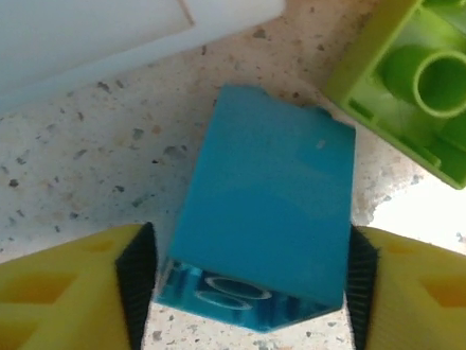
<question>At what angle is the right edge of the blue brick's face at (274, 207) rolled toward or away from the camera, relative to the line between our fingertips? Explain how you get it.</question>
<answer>Normal (right, down, forward): x=0.28, y=-0.41, z=-0.87
Line between the fingertips: x=1.00, y=0.01, z=-0.04
Result: 18° away</answer>
